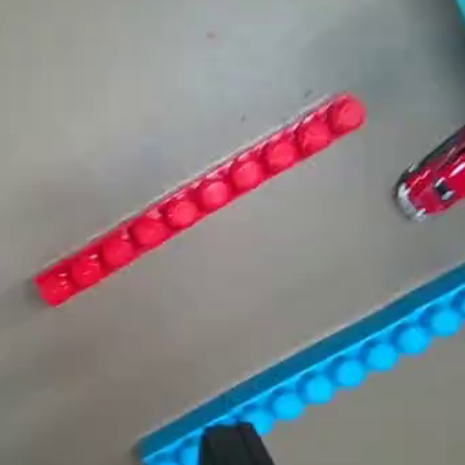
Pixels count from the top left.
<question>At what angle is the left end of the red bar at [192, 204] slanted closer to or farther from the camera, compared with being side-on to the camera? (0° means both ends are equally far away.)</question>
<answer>7 degrees closer to the camera</answer>
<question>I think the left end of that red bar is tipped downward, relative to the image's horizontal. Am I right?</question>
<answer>Yes</answer>
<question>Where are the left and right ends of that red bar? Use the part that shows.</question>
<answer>[40, 296] and [361, 102]</answer>
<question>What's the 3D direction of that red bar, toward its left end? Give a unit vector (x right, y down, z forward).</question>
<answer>(-0.85, 0.51, -0.15)</answer>
